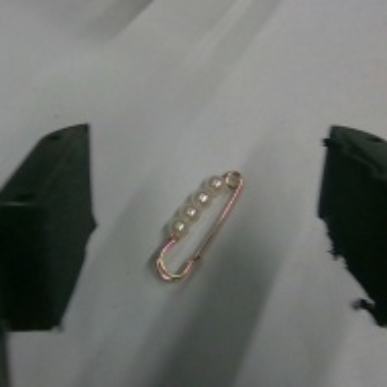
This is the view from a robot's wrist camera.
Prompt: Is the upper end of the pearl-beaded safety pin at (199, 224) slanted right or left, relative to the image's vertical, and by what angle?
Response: right by 33 deg

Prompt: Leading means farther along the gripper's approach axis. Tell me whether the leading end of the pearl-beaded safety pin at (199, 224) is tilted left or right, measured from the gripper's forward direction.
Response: right

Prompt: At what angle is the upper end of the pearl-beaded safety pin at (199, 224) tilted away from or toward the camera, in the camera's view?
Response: away by 22 deg

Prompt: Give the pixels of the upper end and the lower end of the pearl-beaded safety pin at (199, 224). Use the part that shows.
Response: (234, 170) and (163, 279)

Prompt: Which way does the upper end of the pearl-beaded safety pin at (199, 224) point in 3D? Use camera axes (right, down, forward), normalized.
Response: [0.52, -0.75, 0.41]

